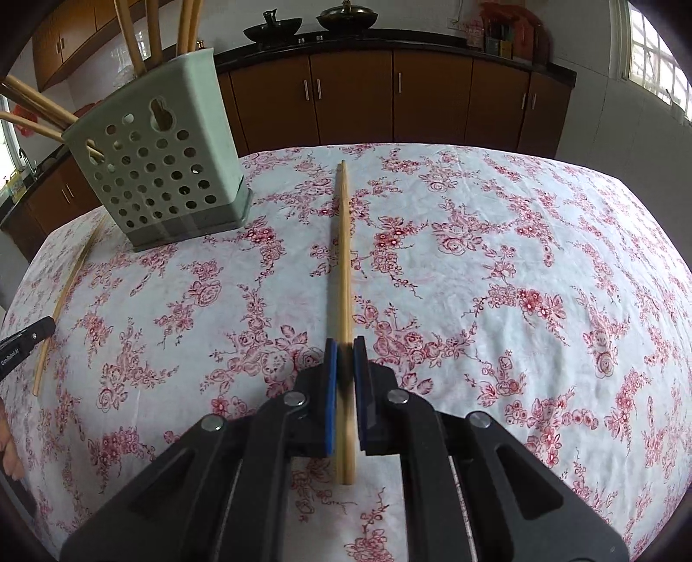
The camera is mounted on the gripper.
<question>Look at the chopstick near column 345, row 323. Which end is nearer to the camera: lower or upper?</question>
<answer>lower</answer>
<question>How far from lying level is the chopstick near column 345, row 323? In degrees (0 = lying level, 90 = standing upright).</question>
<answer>0 deg</answer>
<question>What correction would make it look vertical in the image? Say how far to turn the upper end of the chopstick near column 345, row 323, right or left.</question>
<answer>turn it right by 1 deg</answer>
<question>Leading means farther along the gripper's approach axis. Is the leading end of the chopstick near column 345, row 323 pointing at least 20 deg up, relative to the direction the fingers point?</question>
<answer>yes</answer>
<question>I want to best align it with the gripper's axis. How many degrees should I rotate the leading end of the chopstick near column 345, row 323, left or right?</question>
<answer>turn it right by 1 deg</answer>
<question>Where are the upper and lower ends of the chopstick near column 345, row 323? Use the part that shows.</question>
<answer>column 344, row 160 and column 347, row 484</answer>
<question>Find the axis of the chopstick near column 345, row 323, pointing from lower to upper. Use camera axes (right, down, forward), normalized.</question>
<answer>x=-0.01, y=-0.78, z=0.63</answer>
